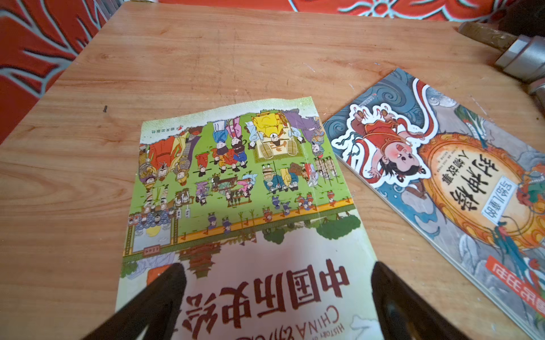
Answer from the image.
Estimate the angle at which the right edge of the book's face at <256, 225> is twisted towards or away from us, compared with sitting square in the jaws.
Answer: away from us by 1 deg
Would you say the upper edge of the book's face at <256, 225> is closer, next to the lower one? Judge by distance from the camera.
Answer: no
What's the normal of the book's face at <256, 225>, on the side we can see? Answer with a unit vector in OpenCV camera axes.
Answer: x=0.00, y=-0.46, z=-0.89
